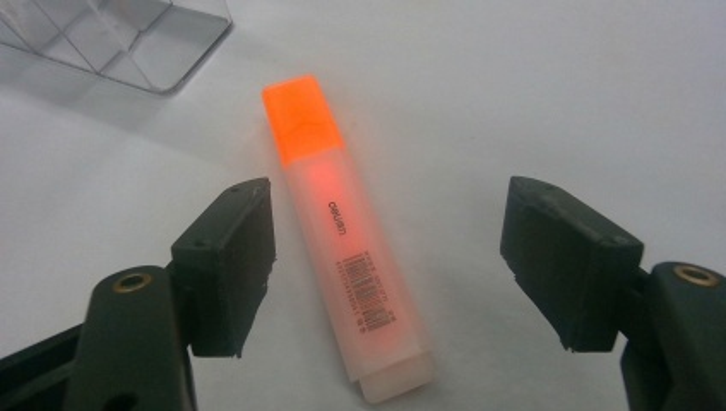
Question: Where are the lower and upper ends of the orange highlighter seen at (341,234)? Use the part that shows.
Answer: (402,392) and (284,83)

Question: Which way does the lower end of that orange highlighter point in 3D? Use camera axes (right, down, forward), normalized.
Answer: [0.35, 0.82, -0.44]

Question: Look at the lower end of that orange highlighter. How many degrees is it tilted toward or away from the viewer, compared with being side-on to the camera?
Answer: 28 degrees toward the viewer

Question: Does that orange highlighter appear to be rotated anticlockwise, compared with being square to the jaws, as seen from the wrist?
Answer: yep

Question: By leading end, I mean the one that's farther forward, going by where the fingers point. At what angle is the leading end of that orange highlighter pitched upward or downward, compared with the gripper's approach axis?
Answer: 44 degrees upward

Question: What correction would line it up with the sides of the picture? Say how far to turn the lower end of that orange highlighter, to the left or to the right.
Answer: turn it 21 degrees to the left

